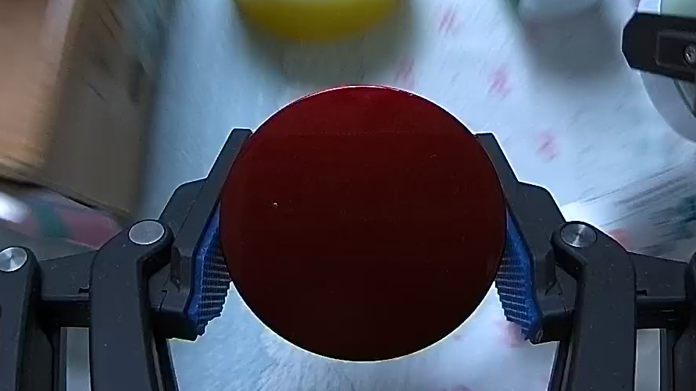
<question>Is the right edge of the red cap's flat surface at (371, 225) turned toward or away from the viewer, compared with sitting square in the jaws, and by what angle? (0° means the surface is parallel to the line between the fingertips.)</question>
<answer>away from the viewer by 4 degrees</answer>
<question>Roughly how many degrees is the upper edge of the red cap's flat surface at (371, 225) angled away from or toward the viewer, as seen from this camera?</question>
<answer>toward the viewer by 9 degrees</answer>
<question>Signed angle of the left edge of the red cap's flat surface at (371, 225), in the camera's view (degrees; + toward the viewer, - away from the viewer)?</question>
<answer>6</answer>
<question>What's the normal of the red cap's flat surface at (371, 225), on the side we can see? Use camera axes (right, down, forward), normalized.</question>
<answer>[0.05, 0.10, -0.99]</answer>
